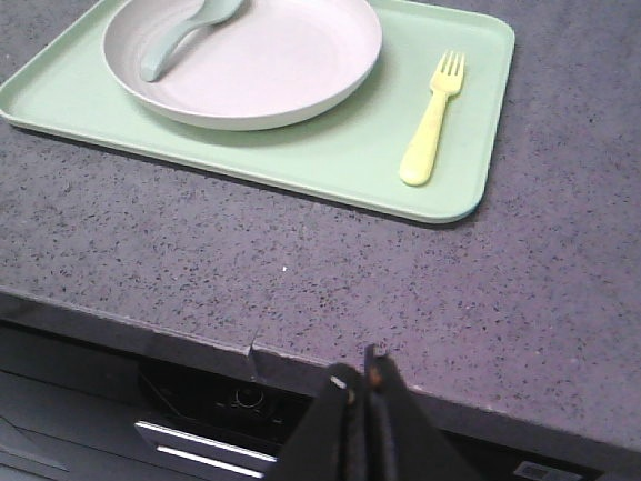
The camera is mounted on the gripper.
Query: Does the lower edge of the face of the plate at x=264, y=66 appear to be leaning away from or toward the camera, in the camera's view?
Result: Toward
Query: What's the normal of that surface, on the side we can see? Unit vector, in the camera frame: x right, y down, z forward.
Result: (-0.01, -0.62, -0.79)
